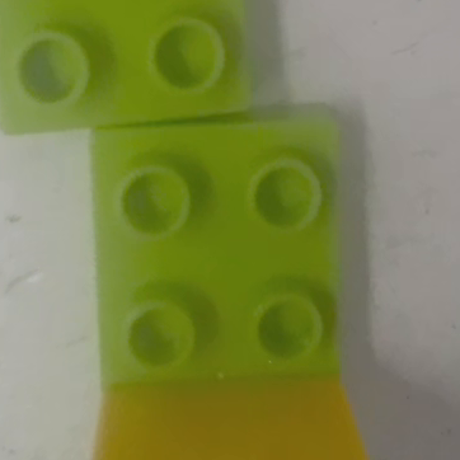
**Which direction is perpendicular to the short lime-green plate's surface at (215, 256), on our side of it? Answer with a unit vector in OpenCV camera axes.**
(0.15, 0.38, -0.91)

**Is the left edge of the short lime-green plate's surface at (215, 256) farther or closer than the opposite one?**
Closer

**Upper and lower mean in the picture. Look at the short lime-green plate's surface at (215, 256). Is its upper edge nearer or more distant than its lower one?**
Nearer

